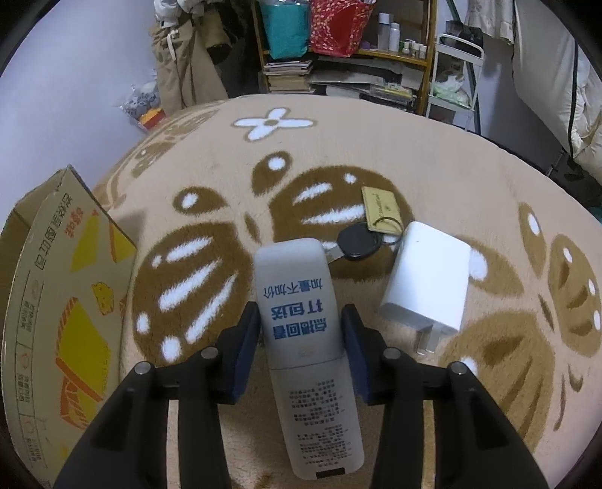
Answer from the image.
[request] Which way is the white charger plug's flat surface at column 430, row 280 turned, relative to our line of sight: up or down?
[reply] Up.
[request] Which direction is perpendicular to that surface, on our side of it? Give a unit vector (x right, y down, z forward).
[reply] x=-0.06, y=-0.54, z=-0.84
